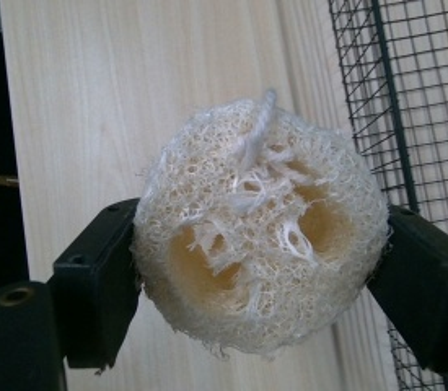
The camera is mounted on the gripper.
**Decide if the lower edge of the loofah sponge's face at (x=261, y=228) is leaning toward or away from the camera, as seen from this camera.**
away from the camera

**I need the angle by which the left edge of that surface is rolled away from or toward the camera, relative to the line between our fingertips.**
toward the camera by 1 deg

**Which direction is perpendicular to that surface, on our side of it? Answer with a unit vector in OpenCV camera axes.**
x=0.05, y=0.13, z=-0.99

